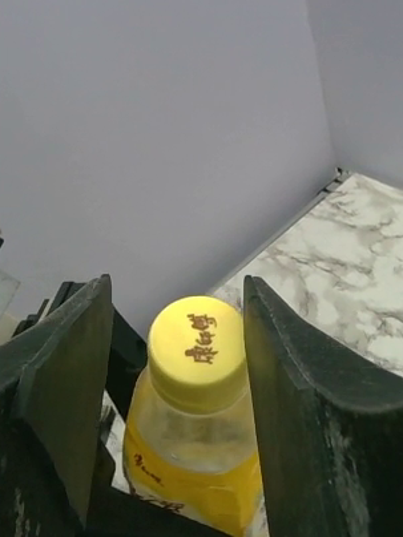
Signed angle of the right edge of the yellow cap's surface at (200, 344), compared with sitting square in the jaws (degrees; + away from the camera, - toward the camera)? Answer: 1
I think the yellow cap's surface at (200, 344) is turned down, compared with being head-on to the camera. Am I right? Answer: No.
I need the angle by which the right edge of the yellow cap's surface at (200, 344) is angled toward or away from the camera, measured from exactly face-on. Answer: 0°.
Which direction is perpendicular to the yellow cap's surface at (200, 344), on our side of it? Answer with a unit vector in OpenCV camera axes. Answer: [0.00, -0.60, -0.80]
